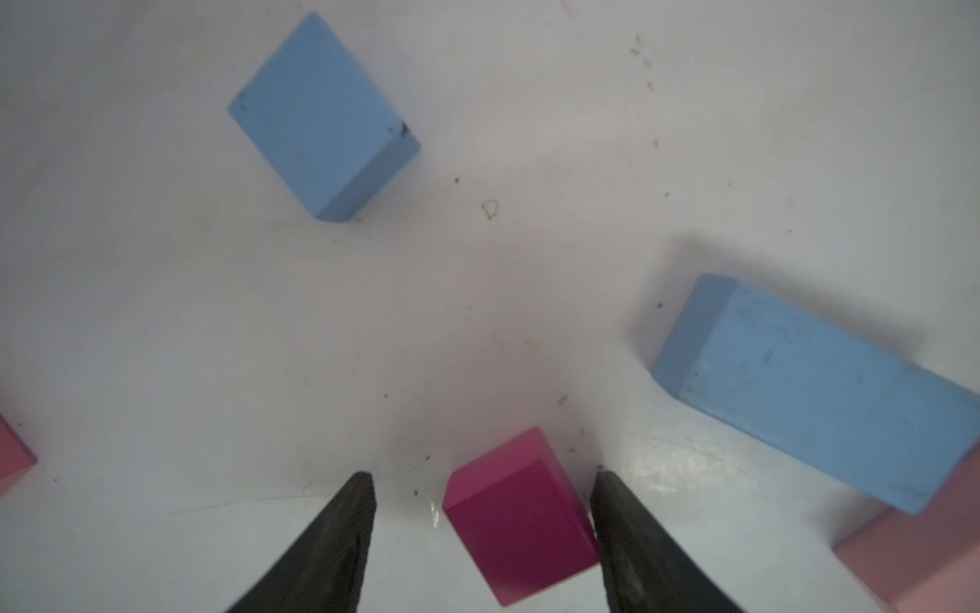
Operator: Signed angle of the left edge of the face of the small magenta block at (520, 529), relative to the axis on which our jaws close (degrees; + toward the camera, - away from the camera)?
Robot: -3
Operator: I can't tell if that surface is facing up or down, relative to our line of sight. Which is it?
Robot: Down
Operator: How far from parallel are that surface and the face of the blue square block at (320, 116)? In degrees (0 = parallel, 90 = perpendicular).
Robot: 7 deg
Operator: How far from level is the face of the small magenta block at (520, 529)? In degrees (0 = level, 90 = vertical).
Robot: 6 deg
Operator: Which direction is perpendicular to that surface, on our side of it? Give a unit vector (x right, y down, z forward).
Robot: [-0.04, 0.10, -0.99]
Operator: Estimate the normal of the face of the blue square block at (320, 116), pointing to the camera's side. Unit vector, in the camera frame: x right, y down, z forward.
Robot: [-0.12, 0.20, -0.97]
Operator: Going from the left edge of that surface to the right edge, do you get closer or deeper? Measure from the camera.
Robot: Closer
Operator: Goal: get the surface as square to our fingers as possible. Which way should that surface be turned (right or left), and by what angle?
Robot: Turn it 8 deg right
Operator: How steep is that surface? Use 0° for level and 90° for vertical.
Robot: 2 deg
